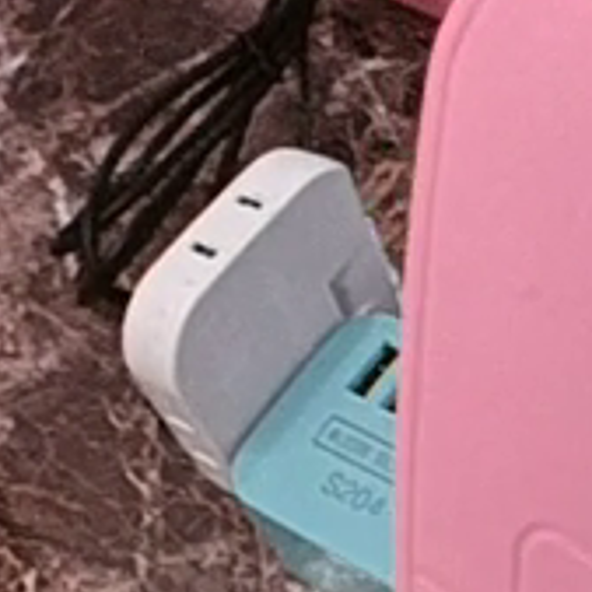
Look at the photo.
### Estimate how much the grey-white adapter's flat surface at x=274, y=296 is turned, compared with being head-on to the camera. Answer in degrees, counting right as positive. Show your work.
Normal (right, down, forward): (0.69, 0.26, -0.68)
Result: 44

